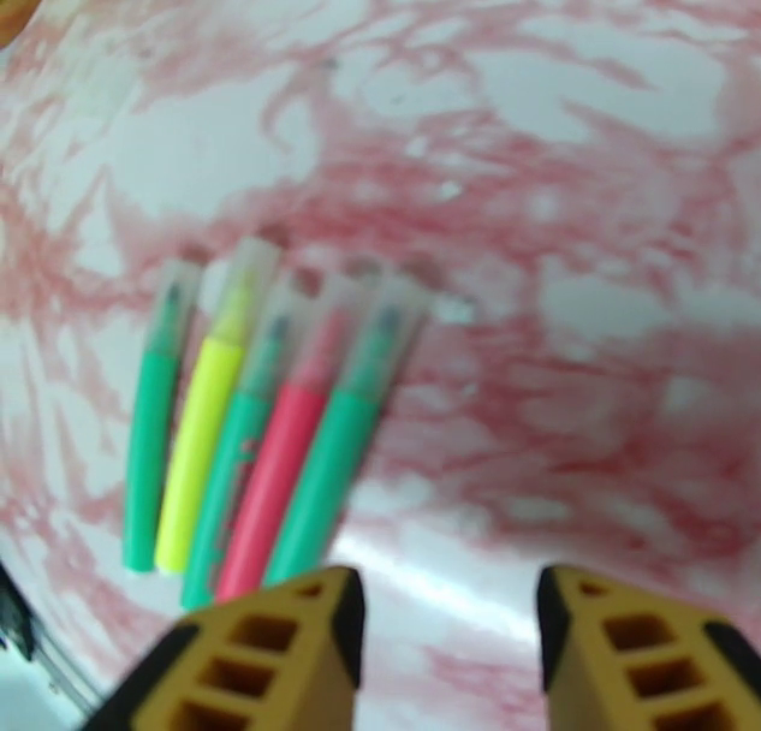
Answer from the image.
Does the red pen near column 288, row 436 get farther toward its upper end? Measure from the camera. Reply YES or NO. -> NO
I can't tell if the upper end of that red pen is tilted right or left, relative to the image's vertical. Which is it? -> right
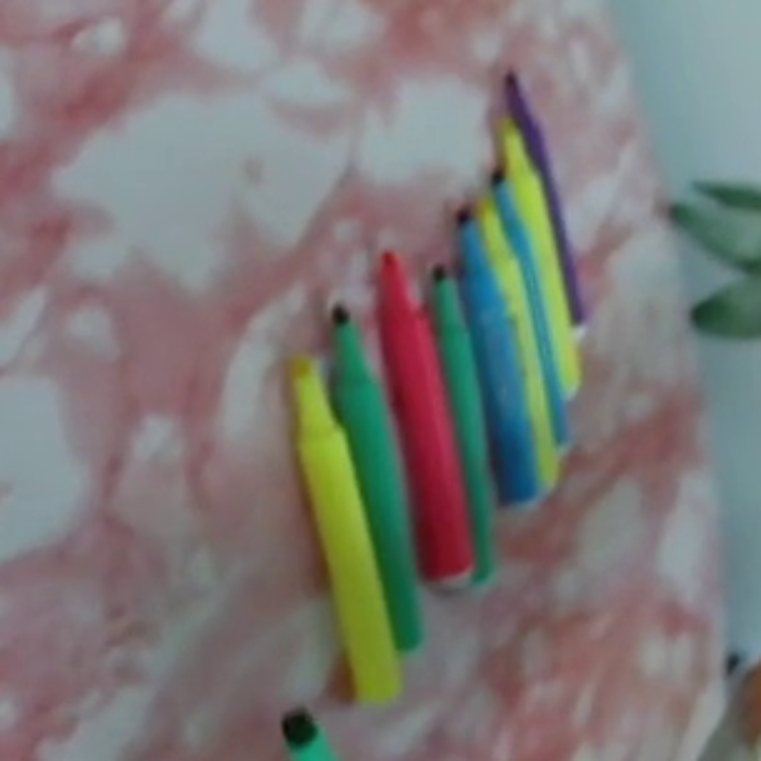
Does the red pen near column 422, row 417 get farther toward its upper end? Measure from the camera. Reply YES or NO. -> NO
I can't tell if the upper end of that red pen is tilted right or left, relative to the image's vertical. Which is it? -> left
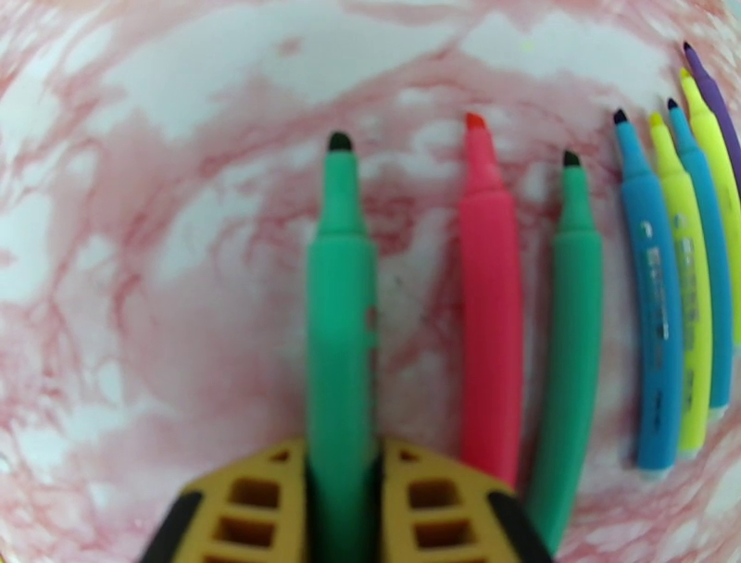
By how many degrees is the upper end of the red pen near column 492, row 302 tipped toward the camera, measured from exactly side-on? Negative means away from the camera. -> -3
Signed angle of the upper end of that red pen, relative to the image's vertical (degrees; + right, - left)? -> -2
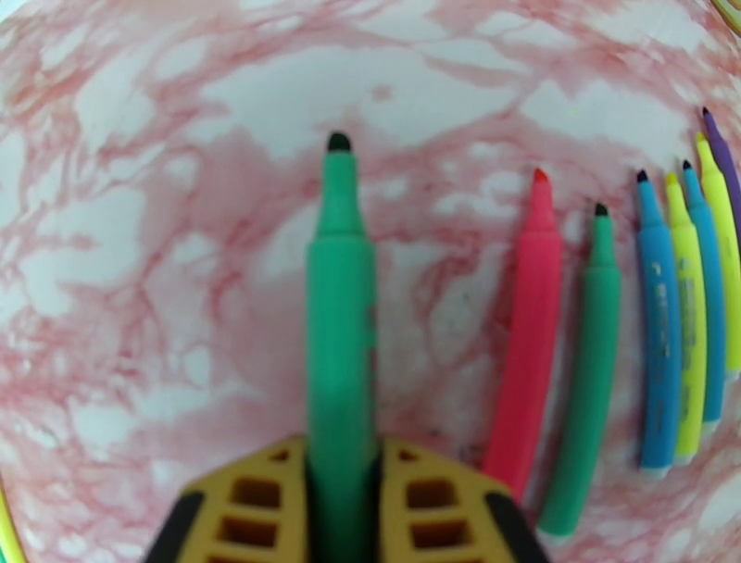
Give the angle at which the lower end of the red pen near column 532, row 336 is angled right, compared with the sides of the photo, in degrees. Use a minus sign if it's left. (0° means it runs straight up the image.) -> -7
